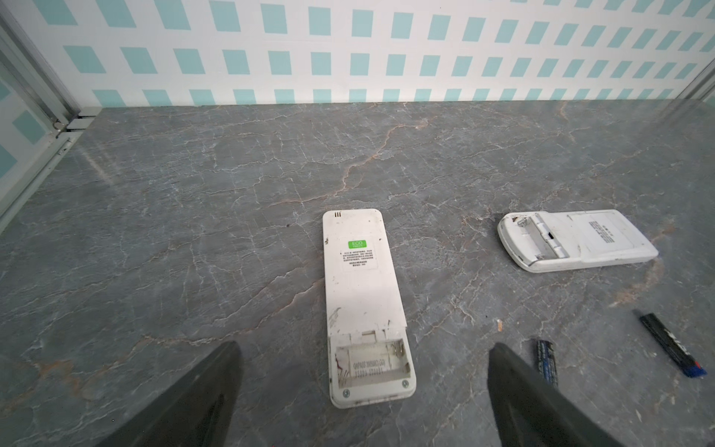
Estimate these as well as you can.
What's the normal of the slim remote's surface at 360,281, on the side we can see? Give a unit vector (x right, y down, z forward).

[0.10, -0.61, -0.78]

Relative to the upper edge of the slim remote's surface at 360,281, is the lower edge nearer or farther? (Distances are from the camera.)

Nearer.

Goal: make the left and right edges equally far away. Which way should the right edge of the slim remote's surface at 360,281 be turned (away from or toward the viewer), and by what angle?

Turn it toward the viewer by 7°.

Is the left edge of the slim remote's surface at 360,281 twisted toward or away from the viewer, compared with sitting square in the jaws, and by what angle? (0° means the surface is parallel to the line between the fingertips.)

Toward the viewer by 6°.

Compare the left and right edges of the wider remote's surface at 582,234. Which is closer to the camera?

The left edge.

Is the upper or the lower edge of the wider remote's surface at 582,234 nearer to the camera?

The lower edge.

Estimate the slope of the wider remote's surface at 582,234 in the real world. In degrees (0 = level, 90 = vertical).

1°.

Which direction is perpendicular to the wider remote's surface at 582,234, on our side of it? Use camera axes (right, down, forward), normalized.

[0.08, -0.62, -0.78]

